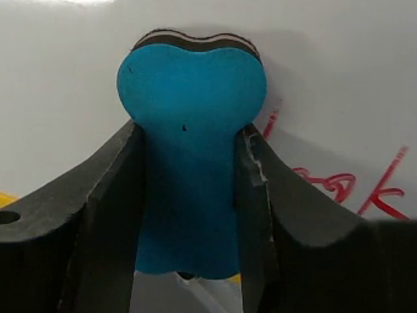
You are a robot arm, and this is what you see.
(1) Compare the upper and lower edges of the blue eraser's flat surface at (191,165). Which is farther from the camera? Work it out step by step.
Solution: Normal (right, down, forward): (-0.07, 0.44, -0.90)
Result: lower
